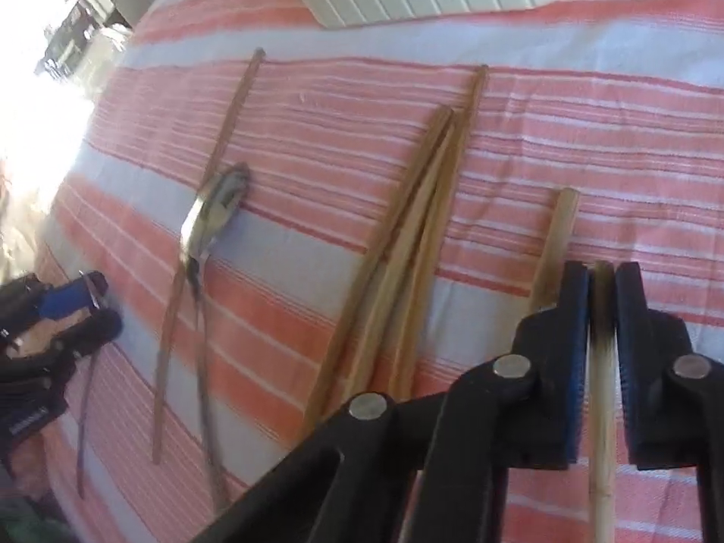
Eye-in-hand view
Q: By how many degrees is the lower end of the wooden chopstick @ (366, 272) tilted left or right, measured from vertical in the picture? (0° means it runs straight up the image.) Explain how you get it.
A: Ends: lower (302, 441); upper (447, 107)
Result: Left by 23°
